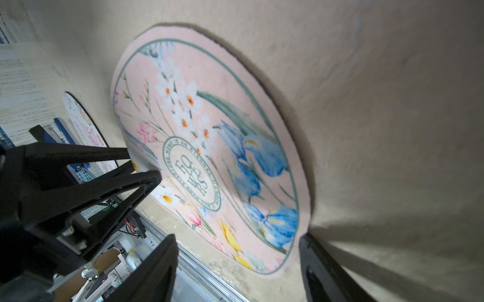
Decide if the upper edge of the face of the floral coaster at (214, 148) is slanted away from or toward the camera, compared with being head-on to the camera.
Toward the camera
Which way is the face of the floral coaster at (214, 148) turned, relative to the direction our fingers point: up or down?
Down
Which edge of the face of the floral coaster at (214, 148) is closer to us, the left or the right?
The right edge
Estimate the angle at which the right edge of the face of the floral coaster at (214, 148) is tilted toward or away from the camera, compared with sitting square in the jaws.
33 degrees toward the camera
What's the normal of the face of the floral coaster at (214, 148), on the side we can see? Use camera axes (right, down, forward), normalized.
(-0.54, 0.48, -0.69)
